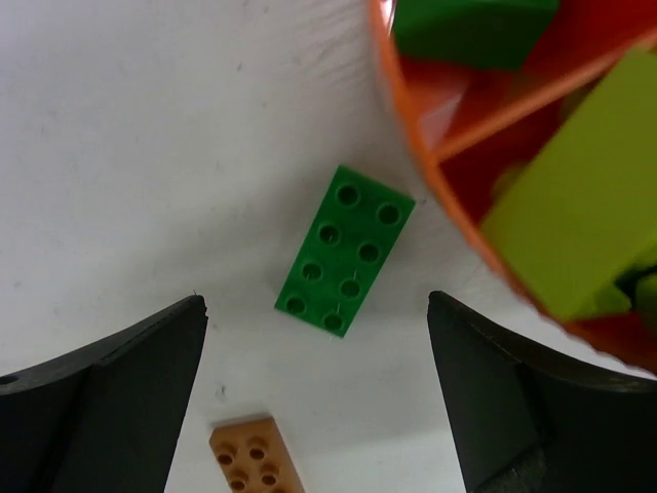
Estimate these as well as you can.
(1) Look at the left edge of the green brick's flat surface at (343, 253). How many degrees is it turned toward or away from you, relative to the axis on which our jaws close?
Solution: Away from me by 4 degrees
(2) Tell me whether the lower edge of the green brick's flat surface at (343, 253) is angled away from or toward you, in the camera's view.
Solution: Away from me
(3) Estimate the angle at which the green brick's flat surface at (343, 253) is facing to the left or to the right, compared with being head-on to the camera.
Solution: To the left by 2 degrees
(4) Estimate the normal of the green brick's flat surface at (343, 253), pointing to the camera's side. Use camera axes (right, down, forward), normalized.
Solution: (-0.07, 0.30, -0.95)
